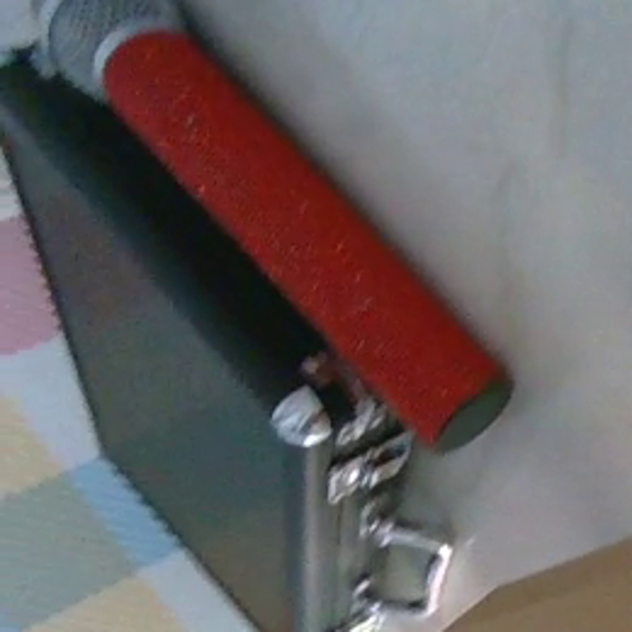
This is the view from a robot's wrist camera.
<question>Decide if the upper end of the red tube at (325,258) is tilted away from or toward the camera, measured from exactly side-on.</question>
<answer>Away.</answer>
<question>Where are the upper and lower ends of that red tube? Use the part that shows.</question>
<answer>(123,43) and (484,427)</answer>
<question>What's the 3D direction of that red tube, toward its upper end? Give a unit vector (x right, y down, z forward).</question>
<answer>(-0.58, -0.66, 0.47)</answer>
